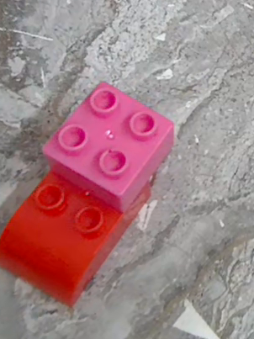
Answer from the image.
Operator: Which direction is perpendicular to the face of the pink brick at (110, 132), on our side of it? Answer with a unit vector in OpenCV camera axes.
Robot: [-0.06, -0.33, -0.94]
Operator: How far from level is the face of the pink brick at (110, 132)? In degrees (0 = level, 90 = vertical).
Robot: 1°
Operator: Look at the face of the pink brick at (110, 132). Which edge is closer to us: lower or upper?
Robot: lower
